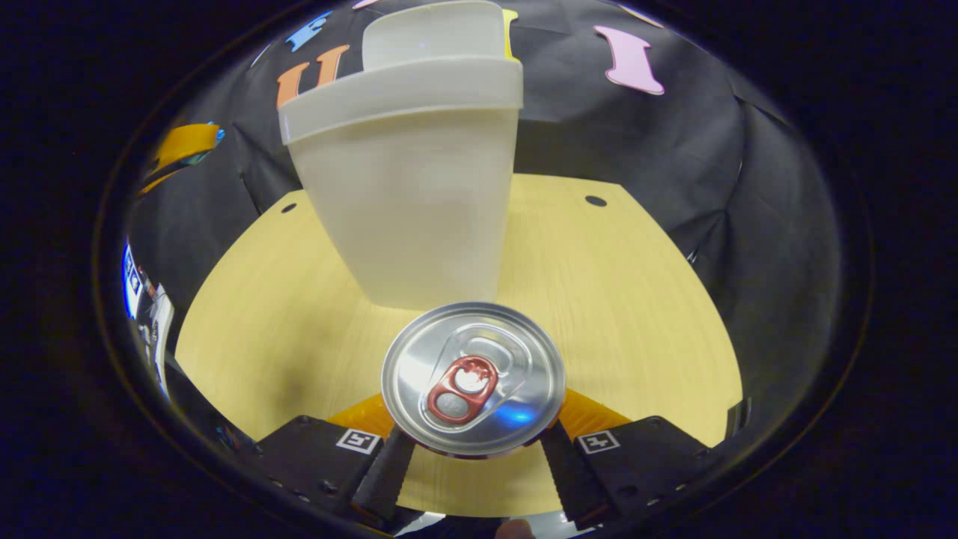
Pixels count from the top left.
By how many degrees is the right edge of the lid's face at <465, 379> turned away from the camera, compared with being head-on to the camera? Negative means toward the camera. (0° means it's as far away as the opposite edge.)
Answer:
-6
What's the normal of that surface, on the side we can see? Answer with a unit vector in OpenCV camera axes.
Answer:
(-0.05, -0.55, -0.84)
